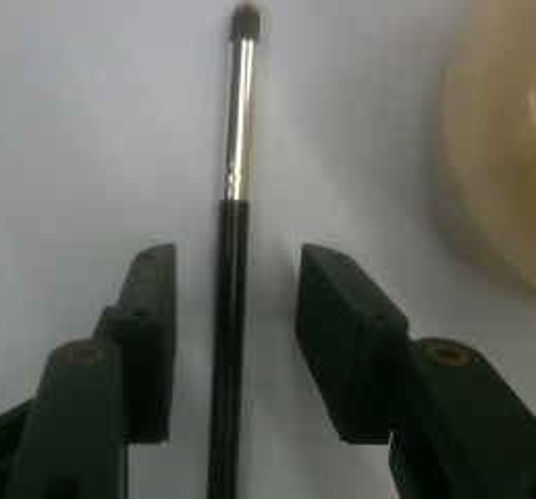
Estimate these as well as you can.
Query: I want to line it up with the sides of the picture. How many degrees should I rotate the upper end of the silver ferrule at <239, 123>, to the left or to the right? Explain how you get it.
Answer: Ends: upper <244, 40>; lower <235, 199>
Result: Turn it 3 degrees left
